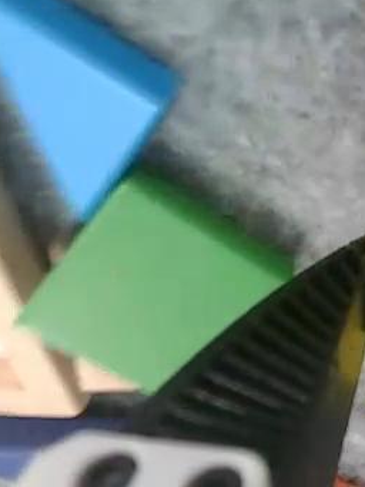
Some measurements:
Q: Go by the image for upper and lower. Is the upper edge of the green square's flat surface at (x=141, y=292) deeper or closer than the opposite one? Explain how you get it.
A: Normal (right, down, forward): [-0.19, 0.48, -0.85]
Result: closer
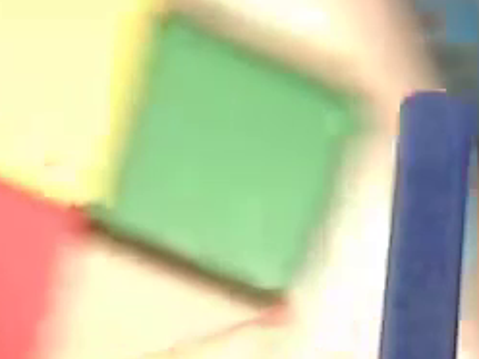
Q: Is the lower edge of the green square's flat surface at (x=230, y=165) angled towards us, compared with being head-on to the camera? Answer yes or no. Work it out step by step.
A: Normal (right, down, forward): [-0.33, 0.22, -0.92]
Result: no
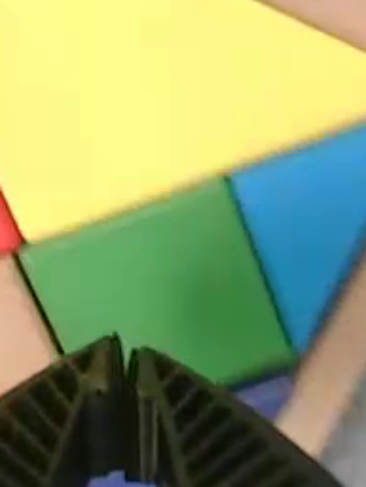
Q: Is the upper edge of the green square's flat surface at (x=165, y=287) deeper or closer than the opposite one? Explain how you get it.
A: Normal (right, down, forward): [0.06, 0.31, -0.95]
Result: closer
